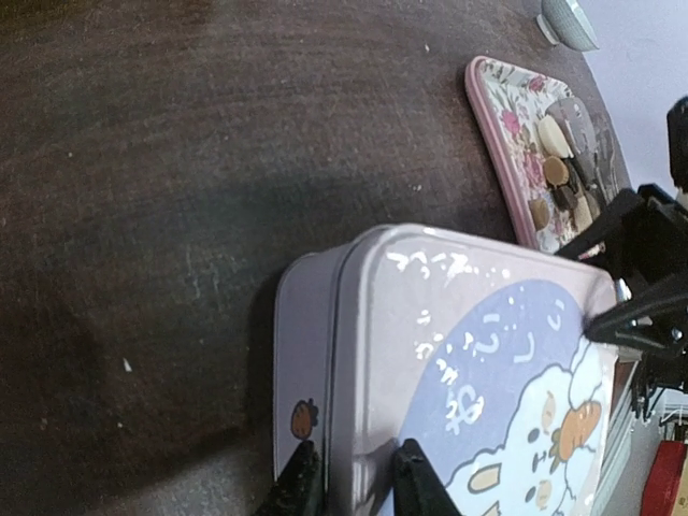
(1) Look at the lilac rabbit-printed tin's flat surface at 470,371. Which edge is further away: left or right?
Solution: the right edge
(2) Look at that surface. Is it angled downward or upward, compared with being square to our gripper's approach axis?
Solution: upward
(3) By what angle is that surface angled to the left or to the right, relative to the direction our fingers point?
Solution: to the right by 36 deg
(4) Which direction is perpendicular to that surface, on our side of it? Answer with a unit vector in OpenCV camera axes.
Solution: (0.50, -0.10, -0.86)
